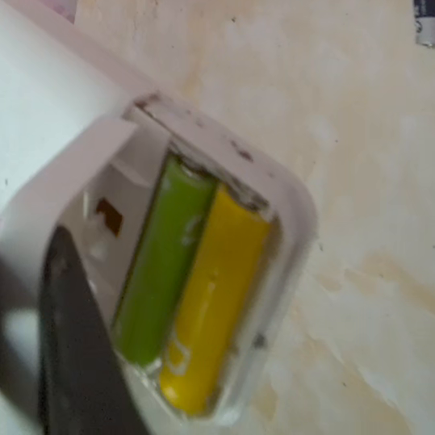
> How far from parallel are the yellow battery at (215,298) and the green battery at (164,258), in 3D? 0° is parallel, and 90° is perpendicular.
3 degrees
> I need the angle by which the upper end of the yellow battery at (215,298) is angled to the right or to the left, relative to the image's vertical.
19 degrees right
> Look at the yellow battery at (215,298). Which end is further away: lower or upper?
Lower
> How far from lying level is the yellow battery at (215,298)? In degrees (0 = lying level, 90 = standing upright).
4 degrees
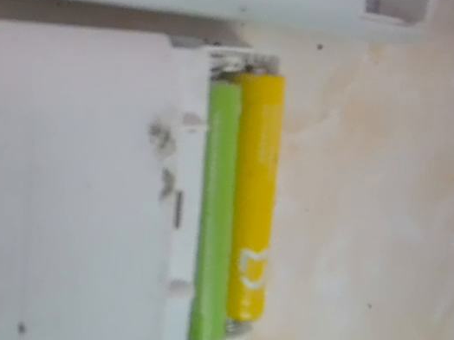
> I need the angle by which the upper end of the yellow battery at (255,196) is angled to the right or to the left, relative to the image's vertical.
4 degrees right
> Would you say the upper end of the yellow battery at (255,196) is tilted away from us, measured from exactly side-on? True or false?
False
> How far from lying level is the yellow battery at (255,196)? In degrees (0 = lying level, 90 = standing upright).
4 degrees
